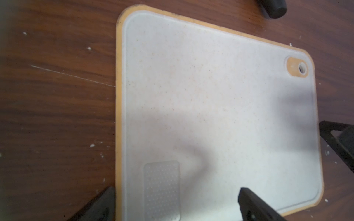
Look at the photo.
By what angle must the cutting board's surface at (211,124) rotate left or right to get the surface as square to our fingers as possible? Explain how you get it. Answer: Normal (right, down, forward): [0.29, -0.11, -0.95]
Fingers: [0.00, -0.41, 0.91]
Result: turn it 20° left
